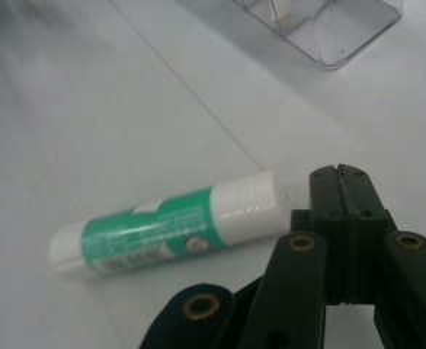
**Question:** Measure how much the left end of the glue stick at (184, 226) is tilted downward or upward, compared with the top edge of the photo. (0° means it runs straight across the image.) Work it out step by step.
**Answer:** Ends: left (49, 258); right (287, 200)
Result: 14° down.

